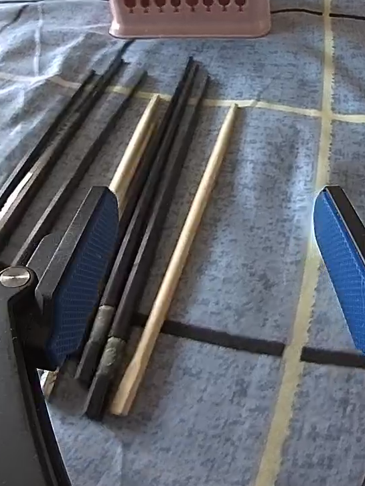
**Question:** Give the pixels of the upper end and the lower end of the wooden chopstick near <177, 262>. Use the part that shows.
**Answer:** <235, 105> and <117, 416>

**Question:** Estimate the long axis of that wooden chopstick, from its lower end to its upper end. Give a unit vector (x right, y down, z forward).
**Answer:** (0.31, -0.82, 0.47)

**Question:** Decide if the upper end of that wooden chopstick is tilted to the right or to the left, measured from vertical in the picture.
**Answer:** Right

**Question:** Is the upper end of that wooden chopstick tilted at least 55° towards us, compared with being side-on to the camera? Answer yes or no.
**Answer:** No

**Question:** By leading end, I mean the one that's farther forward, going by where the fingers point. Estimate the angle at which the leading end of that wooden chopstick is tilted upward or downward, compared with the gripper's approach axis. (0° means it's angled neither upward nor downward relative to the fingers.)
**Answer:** 23° up

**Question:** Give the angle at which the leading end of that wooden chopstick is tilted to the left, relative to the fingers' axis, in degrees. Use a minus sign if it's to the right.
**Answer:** -17

